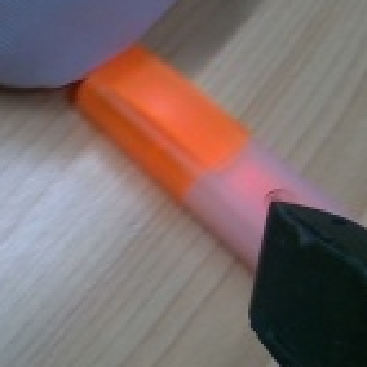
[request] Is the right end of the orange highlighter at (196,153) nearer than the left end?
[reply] yes
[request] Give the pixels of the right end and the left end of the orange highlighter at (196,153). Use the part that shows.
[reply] (296,250) and (101,61)
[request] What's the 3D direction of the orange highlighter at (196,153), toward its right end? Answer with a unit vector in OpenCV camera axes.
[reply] (0.68, 0.71, -0.18)
